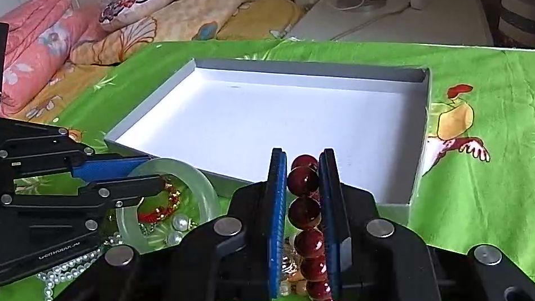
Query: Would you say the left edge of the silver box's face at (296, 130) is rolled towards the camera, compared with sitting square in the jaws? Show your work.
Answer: Normal (right, down, forward): [-0.21, -0.72, -0.66]
Line between the fingertips: [1.00, 0.01, -0.09]
Result: no
